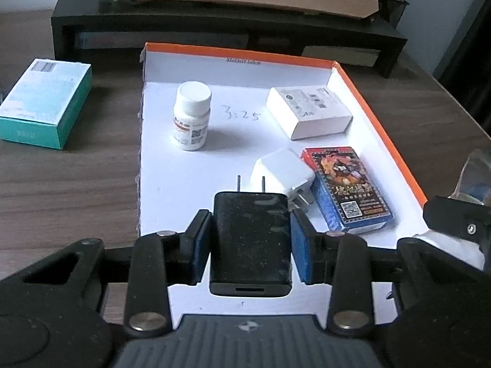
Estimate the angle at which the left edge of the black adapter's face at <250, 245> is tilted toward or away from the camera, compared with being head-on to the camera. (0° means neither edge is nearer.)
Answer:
toward the camera by 1°
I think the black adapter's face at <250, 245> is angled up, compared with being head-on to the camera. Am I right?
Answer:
yes
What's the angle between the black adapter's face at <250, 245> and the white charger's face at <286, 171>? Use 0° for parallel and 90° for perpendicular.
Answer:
13°
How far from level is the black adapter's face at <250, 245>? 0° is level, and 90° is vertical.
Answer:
14°
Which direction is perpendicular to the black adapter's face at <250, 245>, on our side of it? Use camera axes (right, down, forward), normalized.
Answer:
x=0.00, y=-0.55, z=-0.84
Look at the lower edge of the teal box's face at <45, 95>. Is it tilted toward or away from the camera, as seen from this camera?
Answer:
toward the camera
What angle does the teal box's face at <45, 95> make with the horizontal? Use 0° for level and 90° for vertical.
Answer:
1°
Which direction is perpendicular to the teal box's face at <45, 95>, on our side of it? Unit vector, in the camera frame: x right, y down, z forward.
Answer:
x=0.22, y=-0.62, z=-0.75
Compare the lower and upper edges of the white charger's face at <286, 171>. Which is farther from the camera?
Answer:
the upper edge
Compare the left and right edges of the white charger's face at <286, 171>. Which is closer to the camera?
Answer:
the left edge
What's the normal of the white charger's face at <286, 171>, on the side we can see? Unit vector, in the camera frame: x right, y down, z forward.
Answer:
x=0.18, y=-0.65, z=-0.74
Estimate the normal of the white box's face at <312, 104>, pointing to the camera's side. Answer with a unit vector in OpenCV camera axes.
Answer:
x=0.24, y=-0.61, z=-0.75
